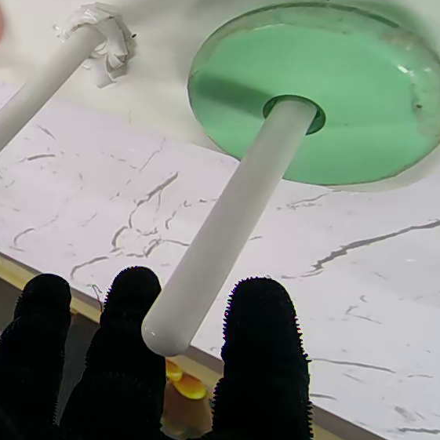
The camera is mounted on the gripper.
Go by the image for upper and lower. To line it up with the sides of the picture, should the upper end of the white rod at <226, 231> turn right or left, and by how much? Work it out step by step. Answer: Ends: upper <303, 100>; lower <155, 352>
Result: turn it 30 degrees left
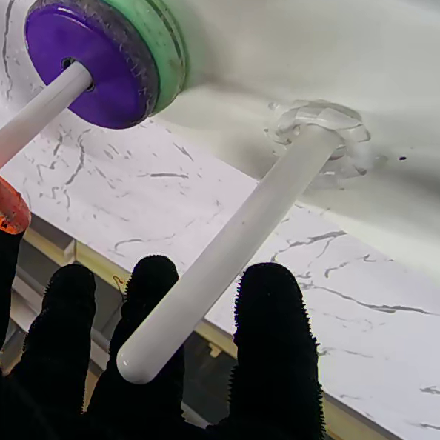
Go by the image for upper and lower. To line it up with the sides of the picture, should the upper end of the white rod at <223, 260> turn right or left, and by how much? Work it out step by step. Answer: Ends: upper <330, 130>; lower <125, 378>
Result: turn it 39 degrees left
